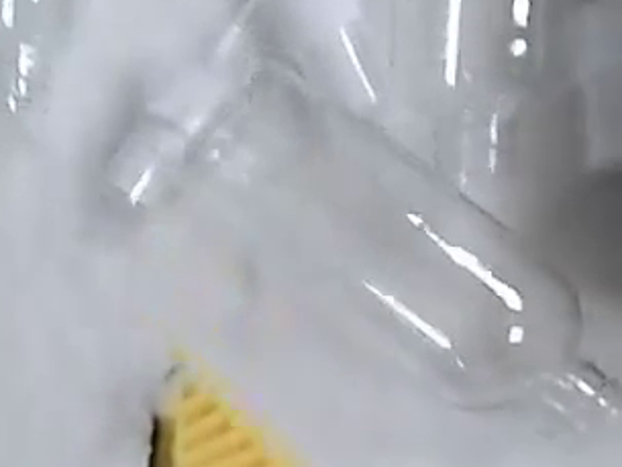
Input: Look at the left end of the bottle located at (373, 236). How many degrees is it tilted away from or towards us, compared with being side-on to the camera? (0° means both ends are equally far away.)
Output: 6 deg away
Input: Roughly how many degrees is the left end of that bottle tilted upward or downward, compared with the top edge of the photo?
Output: 37 deg up
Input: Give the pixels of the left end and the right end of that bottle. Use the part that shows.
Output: (168, 80) and (614, 419)
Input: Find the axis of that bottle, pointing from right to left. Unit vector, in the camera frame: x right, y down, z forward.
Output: [-0.76, -0.64, 0.15]
